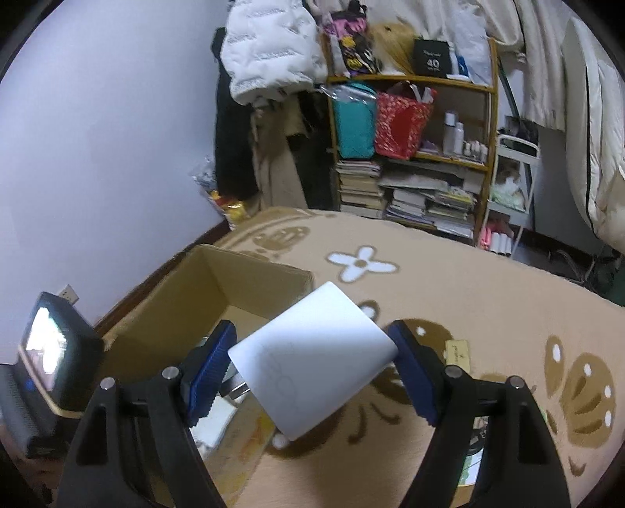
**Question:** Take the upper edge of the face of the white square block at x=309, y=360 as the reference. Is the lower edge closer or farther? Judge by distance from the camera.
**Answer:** closer

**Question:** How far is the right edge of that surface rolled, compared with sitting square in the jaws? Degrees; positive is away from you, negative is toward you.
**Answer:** -1

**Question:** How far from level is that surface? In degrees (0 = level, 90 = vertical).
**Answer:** 15°

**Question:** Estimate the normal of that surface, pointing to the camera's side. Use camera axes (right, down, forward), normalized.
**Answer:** [0.00, -0.61, -0.80]

